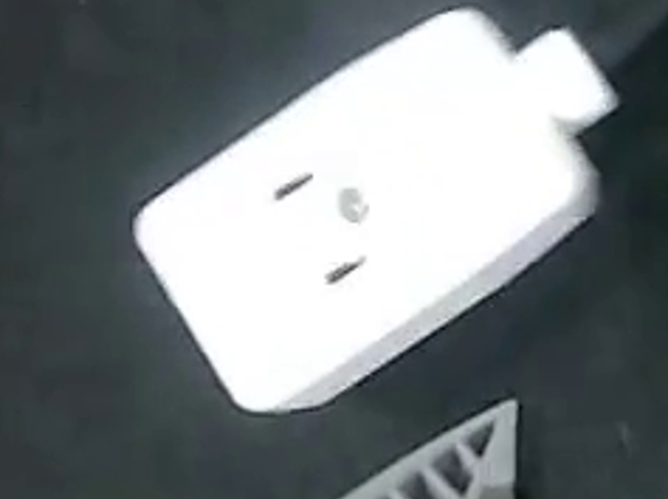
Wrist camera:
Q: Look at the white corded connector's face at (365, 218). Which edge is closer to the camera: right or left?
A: right
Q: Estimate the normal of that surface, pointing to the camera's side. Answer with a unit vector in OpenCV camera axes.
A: [-0.29, -0.08, -0.95]
